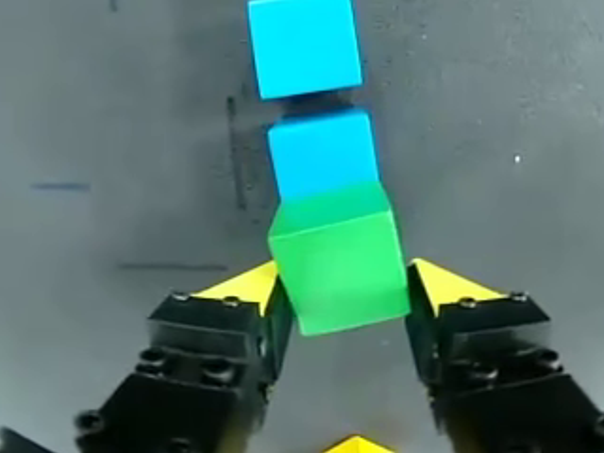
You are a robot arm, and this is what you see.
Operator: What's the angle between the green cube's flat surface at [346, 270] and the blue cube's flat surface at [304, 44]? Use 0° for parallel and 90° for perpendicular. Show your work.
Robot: Normal (right, down, forward): x=-0.05, y=0.36, z=-0.93
Other normal: x=-0.06, y=0.36, z=-0.93
Result: 1 degree
